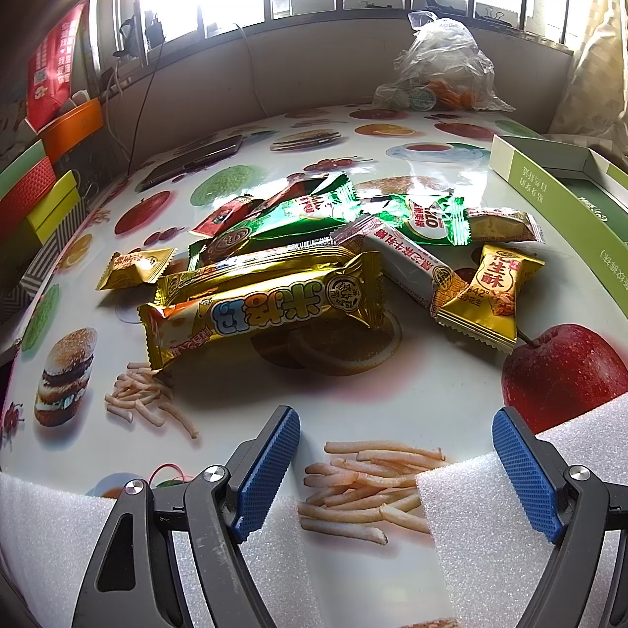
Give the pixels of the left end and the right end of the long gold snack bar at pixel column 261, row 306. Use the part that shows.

column 143, row 337 and column 383, row 281

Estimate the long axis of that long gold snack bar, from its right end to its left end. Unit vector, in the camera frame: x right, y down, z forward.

[-0.98, 0.20, 0.07]

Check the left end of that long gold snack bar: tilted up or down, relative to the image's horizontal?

Down.

